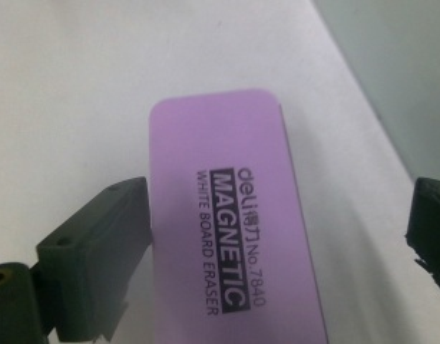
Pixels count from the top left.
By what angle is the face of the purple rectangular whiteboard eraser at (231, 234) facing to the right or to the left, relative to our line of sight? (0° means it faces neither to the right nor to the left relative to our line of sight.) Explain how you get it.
Normal (right, down, forward): [-0.14, -0.37, -0.92]
Result: Left by 6 deg.
